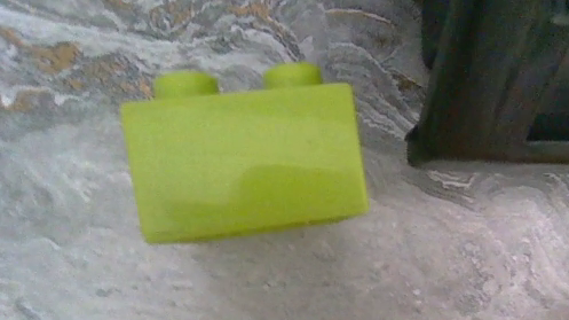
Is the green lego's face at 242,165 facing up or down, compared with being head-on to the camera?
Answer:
Up.
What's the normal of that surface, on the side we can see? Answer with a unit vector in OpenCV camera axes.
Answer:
[-0.02, -0.17, -0.99]
